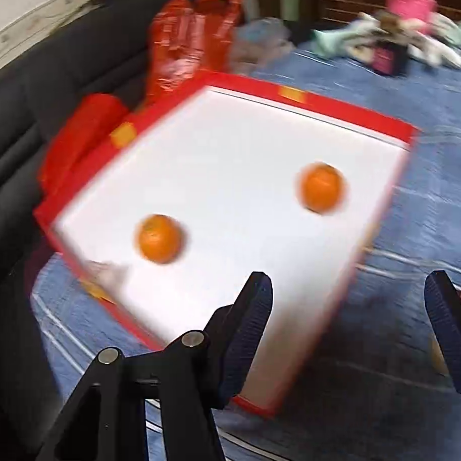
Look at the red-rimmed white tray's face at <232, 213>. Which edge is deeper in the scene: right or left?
Left.

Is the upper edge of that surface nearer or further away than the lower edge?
Further away.

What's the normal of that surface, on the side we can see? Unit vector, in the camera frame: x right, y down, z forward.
[-0.21, -0.59, -0.78]

